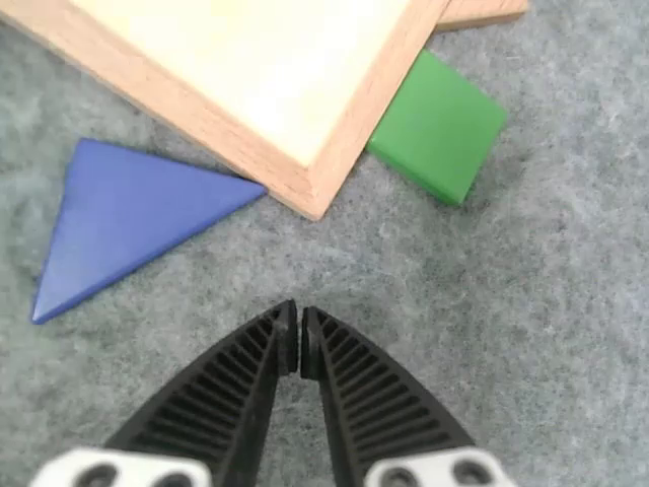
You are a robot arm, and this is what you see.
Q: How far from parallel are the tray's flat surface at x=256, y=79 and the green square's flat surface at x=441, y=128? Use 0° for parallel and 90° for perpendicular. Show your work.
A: Normal (right, down, forward): [0.31, -0.07, -0.95]
Other normal: [0.22, -0.06, -0.97]
Result: 5 degrees
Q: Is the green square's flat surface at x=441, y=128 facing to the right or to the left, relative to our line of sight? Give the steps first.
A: Normal (right, down, forward): [0.22, -0.06, -0.97]
Result: To the right
